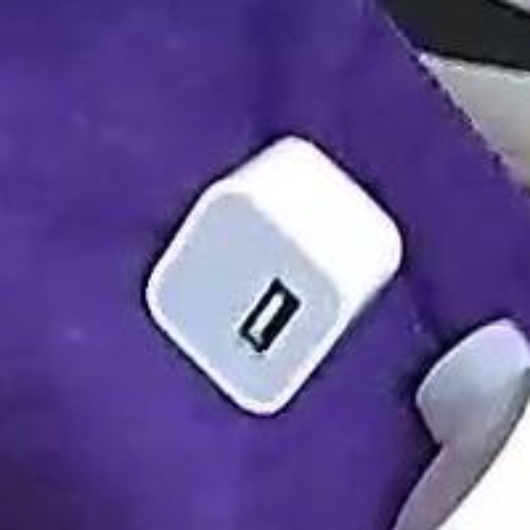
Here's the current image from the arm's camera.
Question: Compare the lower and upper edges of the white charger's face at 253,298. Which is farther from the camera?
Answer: lower

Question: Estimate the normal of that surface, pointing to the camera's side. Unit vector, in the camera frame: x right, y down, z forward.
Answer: x=-0.30, y=0.28, z=-0.91

